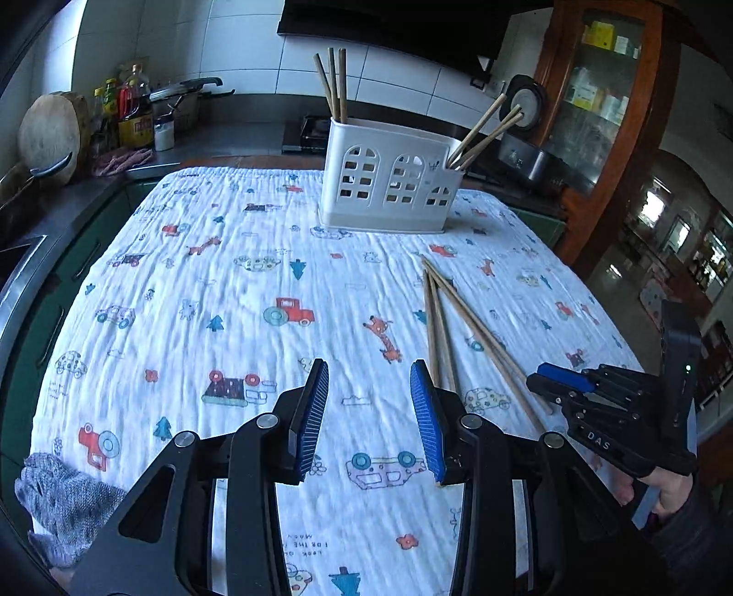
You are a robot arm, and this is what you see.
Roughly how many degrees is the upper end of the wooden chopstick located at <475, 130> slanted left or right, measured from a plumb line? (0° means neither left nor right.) right by 18°
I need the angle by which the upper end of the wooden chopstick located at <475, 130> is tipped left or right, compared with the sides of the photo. right by 39°
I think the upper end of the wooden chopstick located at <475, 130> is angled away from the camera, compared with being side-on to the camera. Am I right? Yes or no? no
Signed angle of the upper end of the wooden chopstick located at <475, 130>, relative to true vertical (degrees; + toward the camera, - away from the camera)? 14
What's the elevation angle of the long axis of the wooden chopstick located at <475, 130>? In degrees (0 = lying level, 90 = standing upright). 68°
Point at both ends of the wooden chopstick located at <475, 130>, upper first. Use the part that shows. <505, 94> and <445, 167>
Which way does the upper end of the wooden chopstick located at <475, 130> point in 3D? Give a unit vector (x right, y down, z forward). [0.38, -0.41, -0.83]
